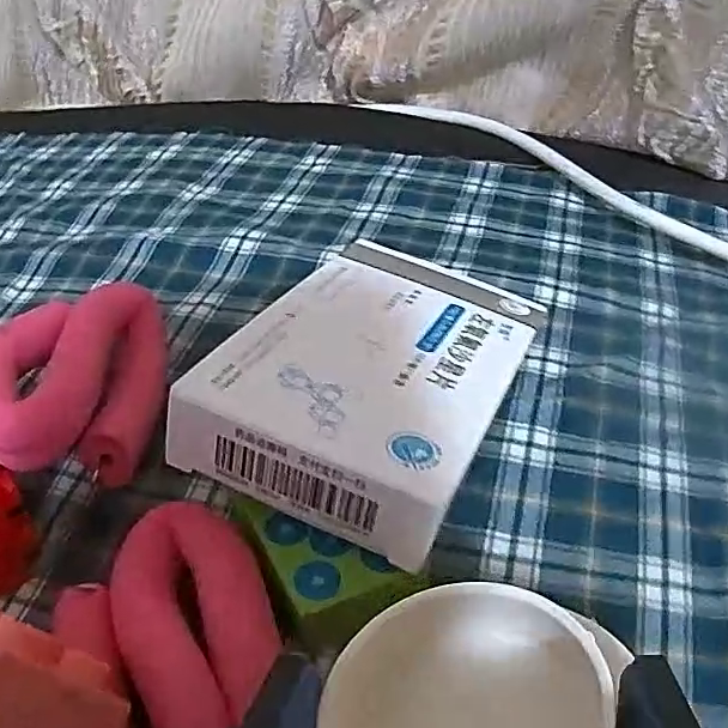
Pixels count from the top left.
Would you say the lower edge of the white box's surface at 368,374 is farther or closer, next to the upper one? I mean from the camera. closer
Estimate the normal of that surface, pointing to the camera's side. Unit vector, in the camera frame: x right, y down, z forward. x=0.17, y=-0.82, z=-0.55
